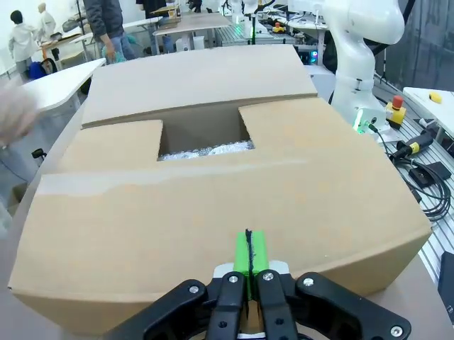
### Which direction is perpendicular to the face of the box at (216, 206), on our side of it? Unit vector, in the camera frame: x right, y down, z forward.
x=-0.03, y=-0.72, z=-0.70

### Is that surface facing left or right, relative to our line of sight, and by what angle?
4 degrees left

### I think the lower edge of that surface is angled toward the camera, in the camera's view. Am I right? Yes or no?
Yes

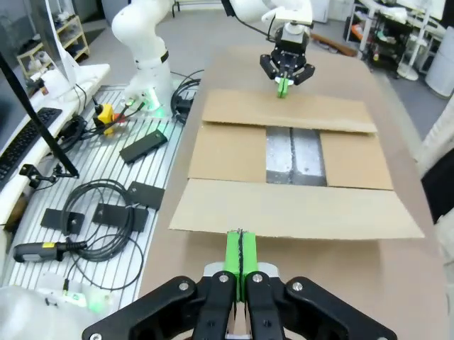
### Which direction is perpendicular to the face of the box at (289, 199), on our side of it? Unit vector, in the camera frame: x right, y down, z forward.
x=0.01, y=-0.88, z=-0.48

